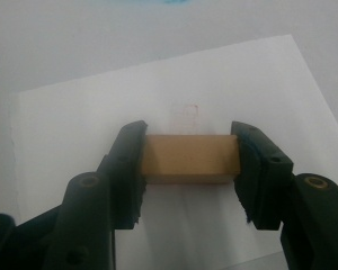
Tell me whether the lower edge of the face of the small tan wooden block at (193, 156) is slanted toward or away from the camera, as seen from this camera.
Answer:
toward
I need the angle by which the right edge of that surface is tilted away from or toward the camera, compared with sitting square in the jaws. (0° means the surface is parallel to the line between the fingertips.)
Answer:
1° away
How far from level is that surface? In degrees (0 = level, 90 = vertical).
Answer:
2°
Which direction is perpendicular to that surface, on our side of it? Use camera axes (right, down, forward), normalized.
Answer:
[0.03, -0.34, -0.94]
